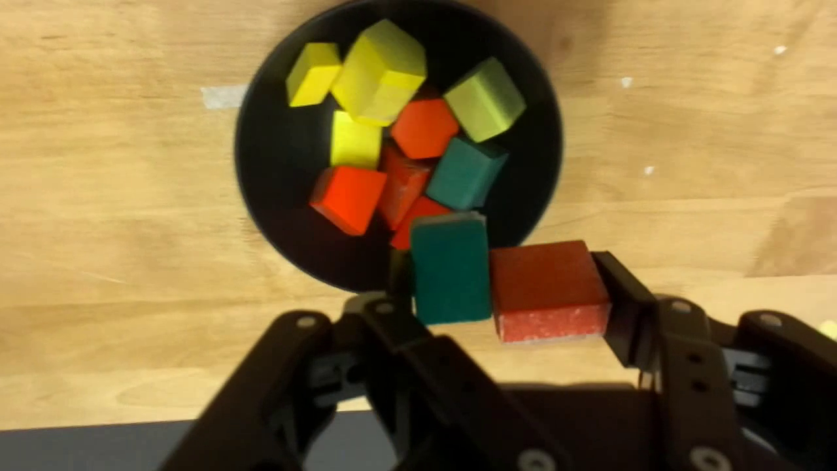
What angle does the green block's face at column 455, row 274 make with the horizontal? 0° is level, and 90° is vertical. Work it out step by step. Normal (right, down, forward): (0.02, -0.04, -1.00)
Up: (0.07, 0.55, -0.83)
Result: 36 degrees
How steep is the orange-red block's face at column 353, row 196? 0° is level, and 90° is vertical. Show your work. Normal (right, down, forward): (0.42, 0.18, -0.89)
Up: (0.07, 0.55, -0.83)
Result: 30 degrees
